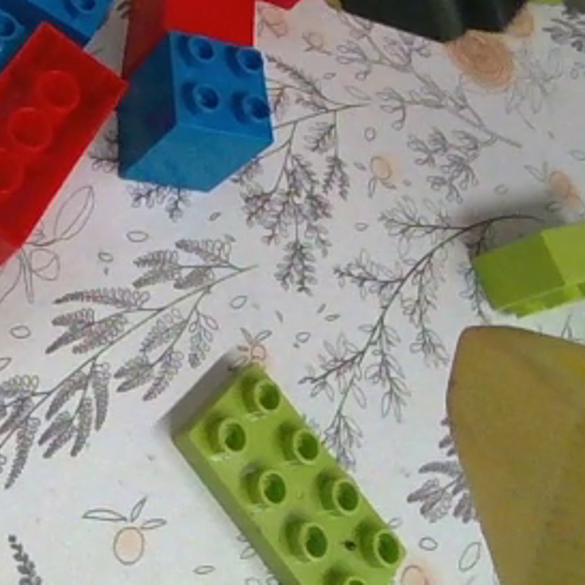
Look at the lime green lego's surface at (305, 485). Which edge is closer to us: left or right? left
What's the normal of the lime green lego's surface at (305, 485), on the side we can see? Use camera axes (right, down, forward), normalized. (0.56, -0.27, -0.79)
